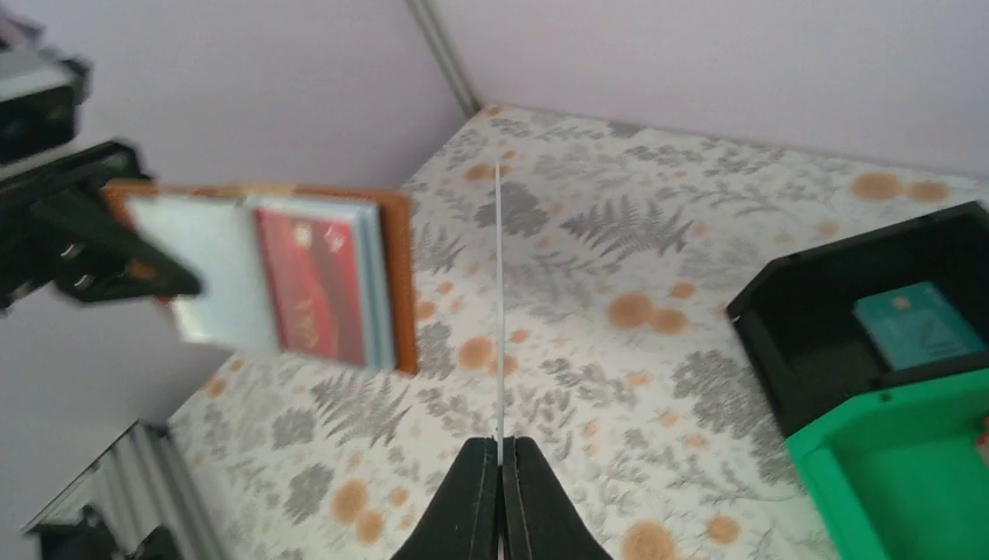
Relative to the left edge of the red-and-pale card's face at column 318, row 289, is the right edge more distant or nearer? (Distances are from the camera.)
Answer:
nearer
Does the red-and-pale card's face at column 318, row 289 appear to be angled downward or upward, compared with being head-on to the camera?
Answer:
down
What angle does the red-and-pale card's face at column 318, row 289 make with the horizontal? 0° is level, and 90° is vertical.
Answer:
64°
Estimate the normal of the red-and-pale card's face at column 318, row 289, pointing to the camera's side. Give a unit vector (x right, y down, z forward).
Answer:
x=-0.27, y=0.43, z=-0.86
